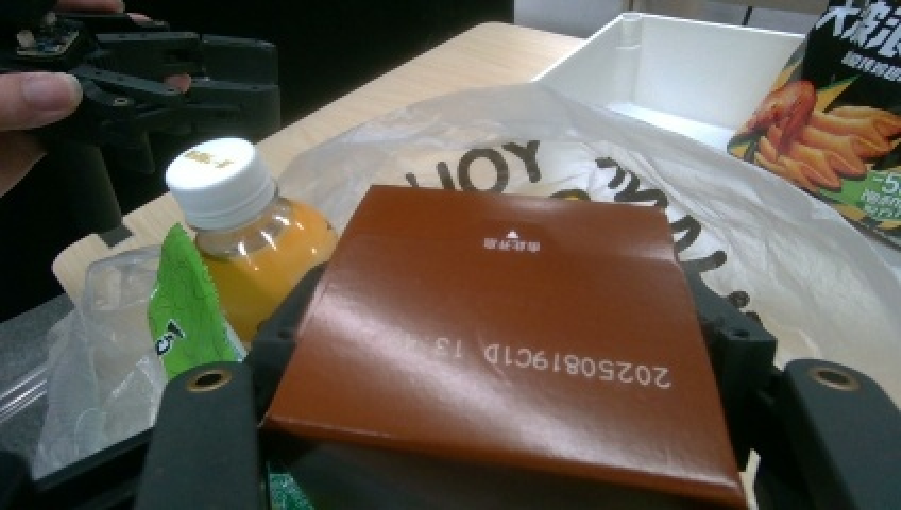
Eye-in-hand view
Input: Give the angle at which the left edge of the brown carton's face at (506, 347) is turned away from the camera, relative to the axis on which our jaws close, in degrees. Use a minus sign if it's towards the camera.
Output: 3
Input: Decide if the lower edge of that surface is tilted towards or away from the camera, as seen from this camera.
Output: Towards
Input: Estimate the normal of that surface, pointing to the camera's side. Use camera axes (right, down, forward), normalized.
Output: [-0.04, -0.71, -0.70]
